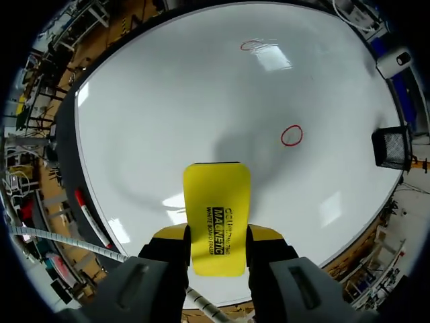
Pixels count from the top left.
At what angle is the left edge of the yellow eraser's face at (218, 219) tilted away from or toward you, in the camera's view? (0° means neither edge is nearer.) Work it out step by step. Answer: Normal (right, down, forward): [-0.09, 0.04, -1.00]
Result: away by 4 degrees
